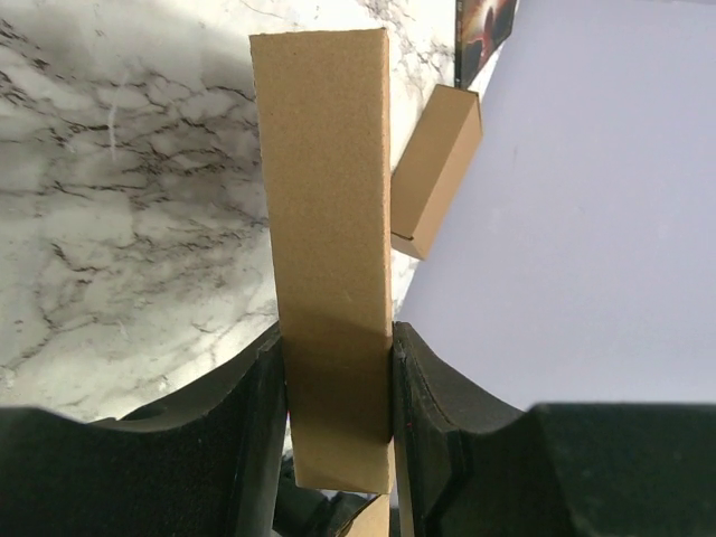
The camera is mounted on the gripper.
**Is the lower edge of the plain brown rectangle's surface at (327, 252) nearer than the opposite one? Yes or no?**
No

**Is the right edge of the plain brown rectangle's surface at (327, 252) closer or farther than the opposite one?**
Closer

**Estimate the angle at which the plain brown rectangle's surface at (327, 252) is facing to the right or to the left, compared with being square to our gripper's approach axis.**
6 deg to the left

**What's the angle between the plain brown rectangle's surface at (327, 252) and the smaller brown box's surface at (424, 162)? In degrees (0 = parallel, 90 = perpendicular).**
36 deg

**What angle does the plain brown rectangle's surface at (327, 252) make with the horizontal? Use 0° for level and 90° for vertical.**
66 deg

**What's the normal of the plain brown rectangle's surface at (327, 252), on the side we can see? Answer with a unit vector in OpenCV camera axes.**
x=-0.09, y=0.35, z=-0.93

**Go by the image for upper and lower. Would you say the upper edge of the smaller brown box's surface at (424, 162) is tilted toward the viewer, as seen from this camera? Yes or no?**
No

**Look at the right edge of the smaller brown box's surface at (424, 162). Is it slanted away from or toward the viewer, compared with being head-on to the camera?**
Toward the viewer

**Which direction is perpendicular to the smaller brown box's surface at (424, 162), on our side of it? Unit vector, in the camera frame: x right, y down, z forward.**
x=-0.31, y=-0.23, z=-0.92

